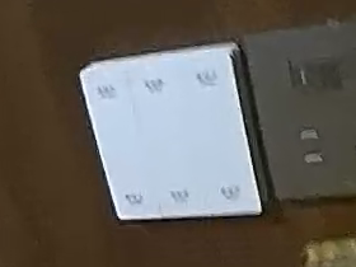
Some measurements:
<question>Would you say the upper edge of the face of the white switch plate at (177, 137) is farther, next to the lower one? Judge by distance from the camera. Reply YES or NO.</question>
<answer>NO</answer>
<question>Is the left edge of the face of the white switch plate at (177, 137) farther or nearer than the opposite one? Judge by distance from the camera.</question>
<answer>farther</answer>
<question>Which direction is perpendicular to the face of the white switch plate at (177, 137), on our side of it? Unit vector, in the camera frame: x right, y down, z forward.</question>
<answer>(-0.37, 0.39, -0.84)</answer>
